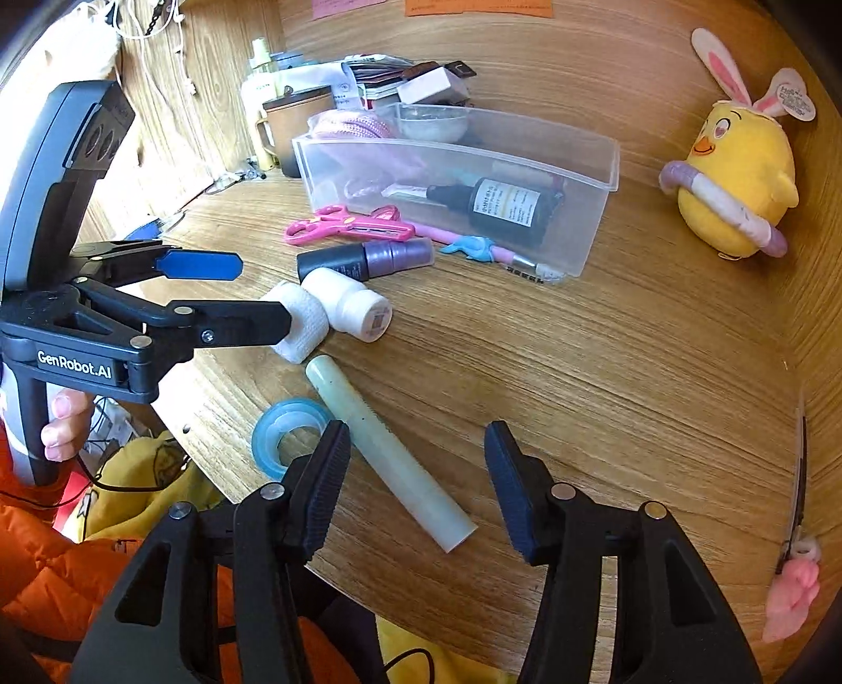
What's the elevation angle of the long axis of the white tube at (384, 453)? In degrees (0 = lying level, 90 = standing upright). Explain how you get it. Ends: lower (462, 541); upper (312, 359)
Axis, upper to lower (right, down, forward): x=0.63, y=0.55, z=-0.55
Up: x=-0.06, y=-0.64, z=-0.77
Result: 2 degrees
